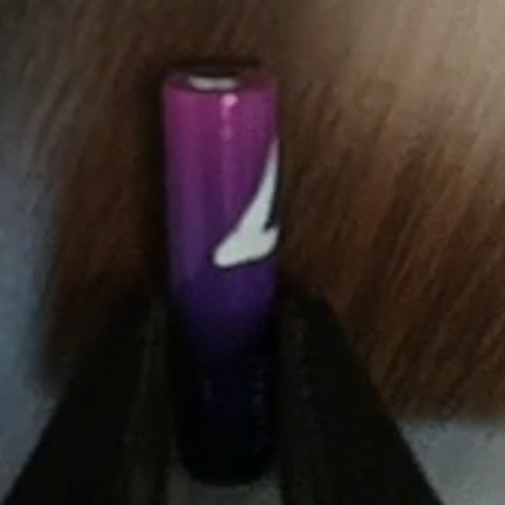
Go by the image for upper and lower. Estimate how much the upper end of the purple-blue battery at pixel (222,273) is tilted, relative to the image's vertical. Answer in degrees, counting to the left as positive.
0
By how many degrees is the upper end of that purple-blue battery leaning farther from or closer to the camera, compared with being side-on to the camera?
31 degrees closer to the camera
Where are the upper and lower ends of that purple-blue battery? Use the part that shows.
(223,64) and (222,482)
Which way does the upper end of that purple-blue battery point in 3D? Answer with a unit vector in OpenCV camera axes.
[0.01, -0.88, -0.48]
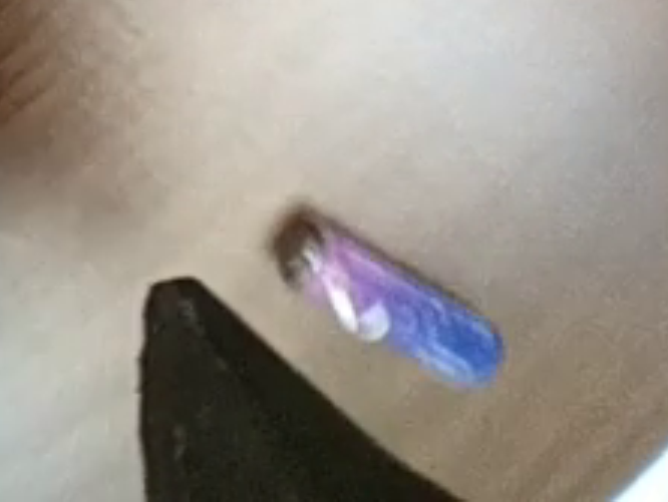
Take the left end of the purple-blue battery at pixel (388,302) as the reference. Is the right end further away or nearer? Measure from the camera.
Further away
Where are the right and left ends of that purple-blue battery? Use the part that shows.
(497,370) and (281,234)
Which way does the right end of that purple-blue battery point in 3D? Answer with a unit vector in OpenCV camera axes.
[0.69, 0.46, 0.56]
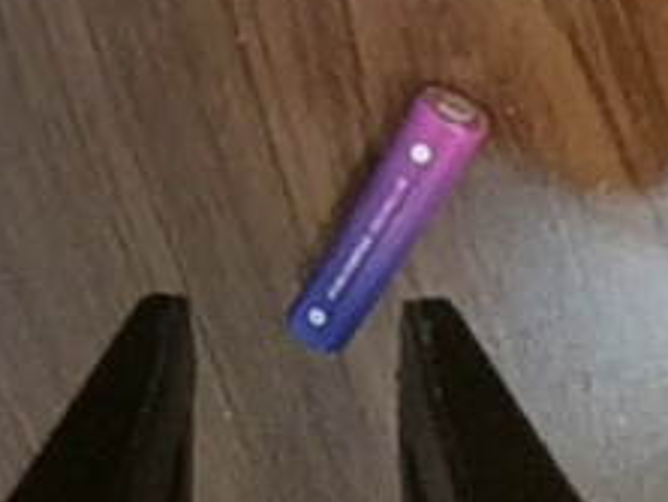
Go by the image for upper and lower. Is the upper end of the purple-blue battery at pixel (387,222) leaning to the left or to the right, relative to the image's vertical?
To the right
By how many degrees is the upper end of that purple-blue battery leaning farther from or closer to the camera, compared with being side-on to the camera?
33 degrees closer to the camera
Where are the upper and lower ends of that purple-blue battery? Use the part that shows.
(461,96) and (309,346)
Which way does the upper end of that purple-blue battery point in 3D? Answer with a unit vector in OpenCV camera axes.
[0.41, -0.71, -0.58]
